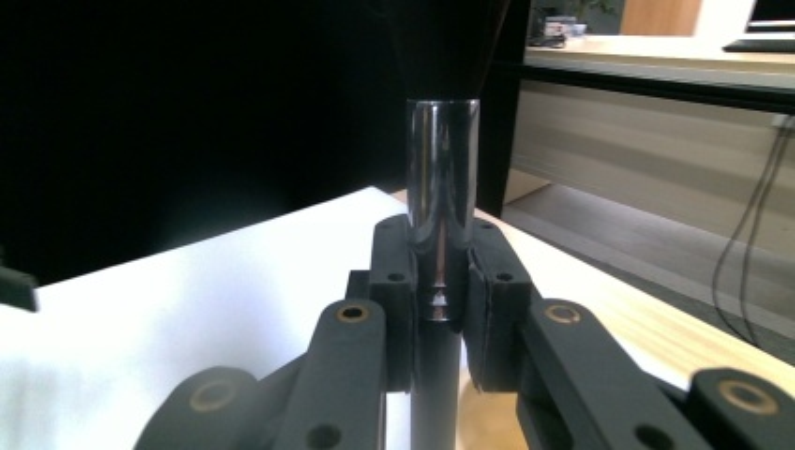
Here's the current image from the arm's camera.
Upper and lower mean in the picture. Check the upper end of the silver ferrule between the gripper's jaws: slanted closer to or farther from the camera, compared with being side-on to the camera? Closer
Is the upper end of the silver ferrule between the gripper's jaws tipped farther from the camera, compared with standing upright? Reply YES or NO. YES
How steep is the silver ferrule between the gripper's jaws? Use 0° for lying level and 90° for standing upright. 80 degrees
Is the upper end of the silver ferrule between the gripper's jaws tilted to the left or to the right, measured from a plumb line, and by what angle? 0 degrees
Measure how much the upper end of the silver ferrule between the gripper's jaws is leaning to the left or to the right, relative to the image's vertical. Right by 2 degrees
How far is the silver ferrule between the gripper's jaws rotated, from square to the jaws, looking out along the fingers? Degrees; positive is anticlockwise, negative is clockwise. 0
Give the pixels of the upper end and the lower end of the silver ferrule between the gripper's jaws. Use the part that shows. x=447, y=100 and x=438, y=320
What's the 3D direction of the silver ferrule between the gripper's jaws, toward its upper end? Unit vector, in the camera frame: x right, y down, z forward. (0.01, -0.95, -0.31)
